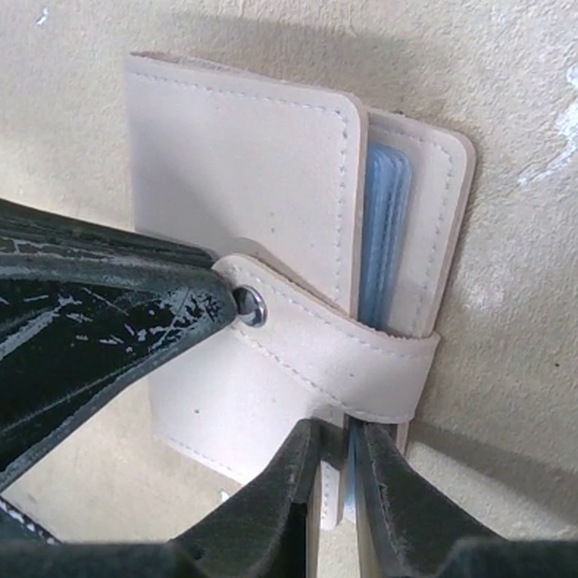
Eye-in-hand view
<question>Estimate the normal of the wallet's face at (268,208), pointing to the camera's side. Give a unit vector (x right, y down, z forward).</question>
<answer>(-0.61, 0.32, -0.73)</answer>
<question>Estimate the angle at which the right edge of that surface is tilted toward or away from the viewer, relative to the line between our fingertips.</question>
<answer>33 deg toward</answer>
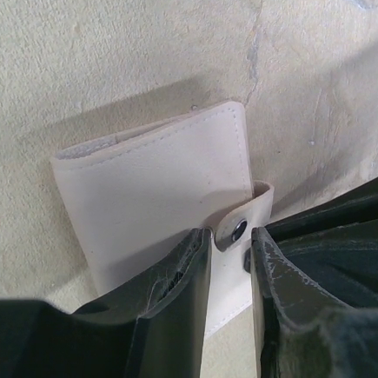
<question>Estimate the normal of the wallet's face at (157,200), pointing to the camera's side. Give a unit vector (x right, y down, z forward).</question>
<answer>(0.50, 0.33, -0.80)</answer>
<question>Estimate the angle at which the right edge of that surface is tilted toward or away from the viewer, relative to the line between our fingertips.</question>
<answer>38 deg away</answer>
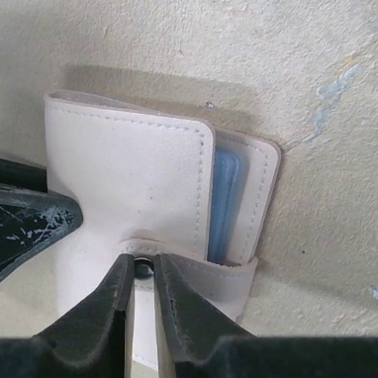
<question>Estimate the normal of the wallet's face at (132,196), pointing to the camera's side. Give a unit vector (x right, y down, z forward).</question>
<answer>(-0.38, 0.38, -0.84)</answer>
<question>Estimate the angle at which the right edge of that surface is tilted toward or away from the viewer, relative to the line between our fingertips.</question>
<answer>27 deg toward</answer>
